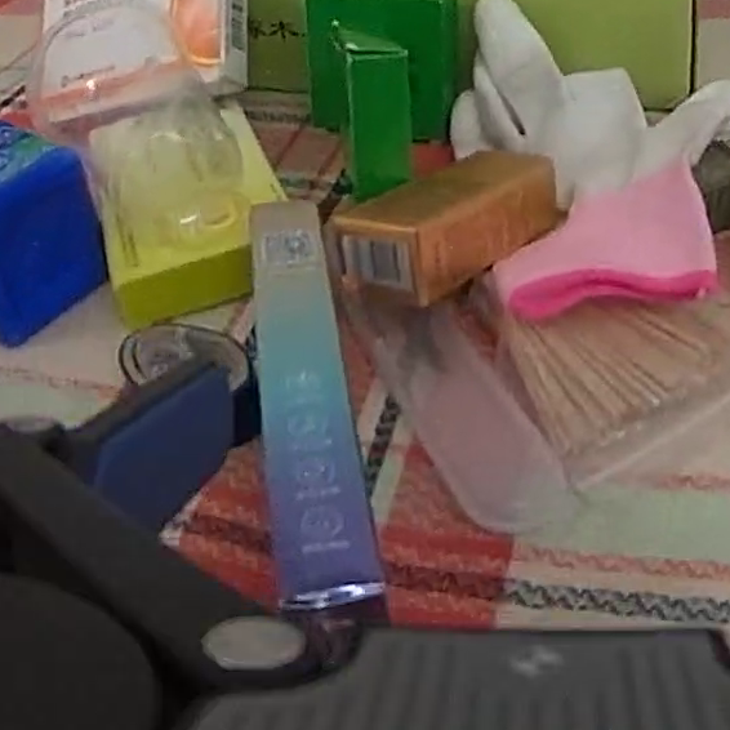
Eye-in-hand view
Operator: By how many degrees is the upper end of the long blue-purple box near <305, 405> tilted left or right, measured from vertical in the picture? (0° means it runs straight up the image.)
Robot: 8 deg left.
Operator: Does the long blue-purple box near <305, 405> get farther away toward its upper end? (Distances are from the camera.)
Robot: Yes.
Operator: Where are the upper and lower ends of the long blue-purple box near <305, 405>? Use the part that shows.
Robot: <280, 202> and <339, 607>
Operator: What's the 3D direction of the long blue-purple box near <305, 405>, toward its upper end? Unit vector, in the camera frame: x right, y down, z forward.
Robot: x=-0.14, y=-0.66, z=0.74
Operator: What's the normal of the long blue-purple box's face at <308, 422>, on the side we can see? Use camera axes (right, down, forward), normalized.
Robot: x=-0.12, y=-0.72, z=-0.68
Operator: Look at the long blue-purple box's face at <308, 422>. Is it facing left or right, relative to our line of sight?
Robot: Left.
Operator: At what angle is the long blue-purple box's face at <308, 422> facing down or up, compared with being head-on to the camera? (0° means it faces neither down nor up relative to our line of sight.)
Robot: 44 deg up.
